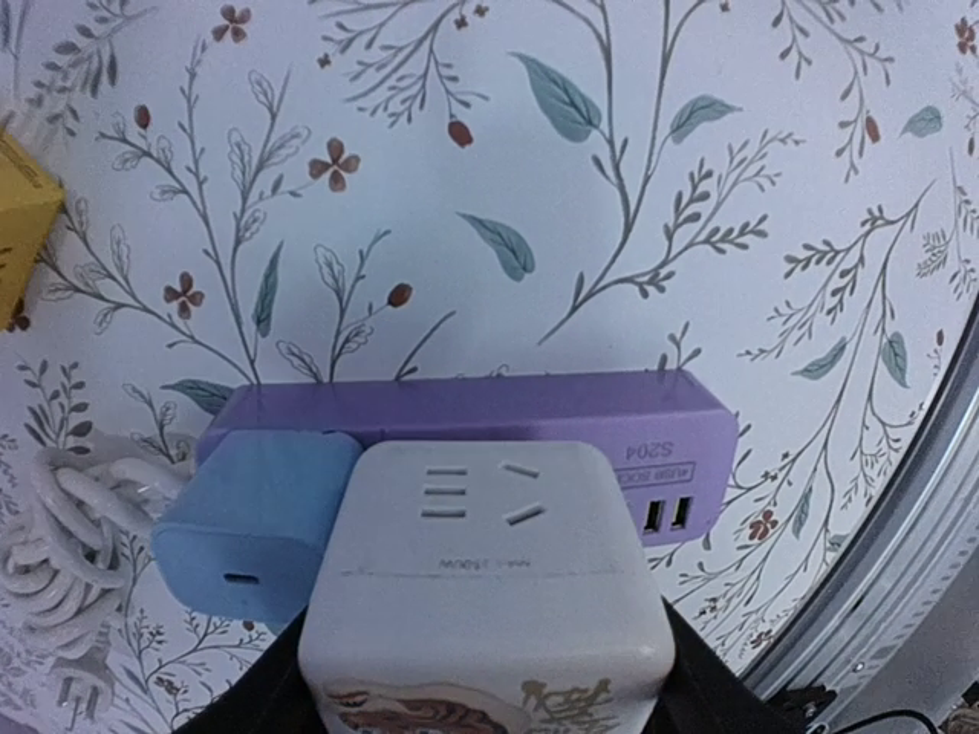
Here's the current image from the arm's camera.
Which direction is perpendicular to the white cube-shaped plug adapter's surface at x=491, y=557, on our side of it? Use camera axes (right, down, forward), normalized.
[0.02, -0.91, -0.41]

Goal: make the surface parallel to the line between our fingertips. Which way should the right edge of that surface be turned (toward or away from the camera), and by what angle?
Turn it toward the camera by 1°.

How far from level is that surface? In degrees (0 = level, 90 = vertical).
87°.

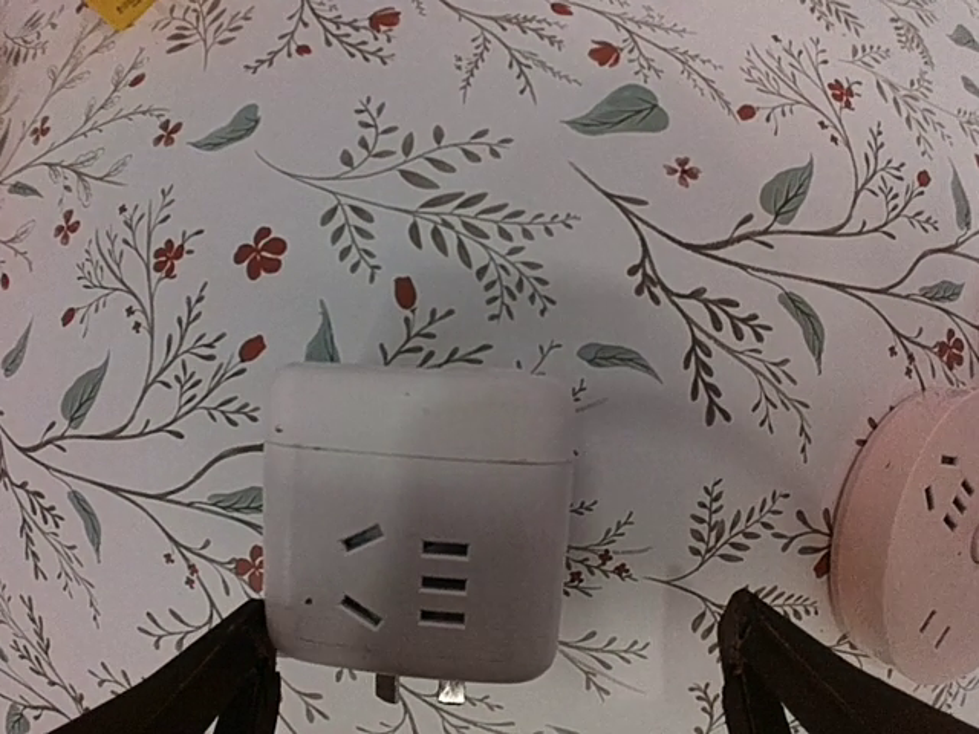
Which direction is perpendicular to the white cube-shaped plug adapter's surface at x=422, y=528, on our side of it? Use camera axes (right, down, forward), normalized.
[0.02, -0.07, -1.00]

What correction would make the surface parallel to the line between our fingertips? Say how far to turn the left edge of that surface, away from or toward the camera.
Turn it away from the camera by 2°.

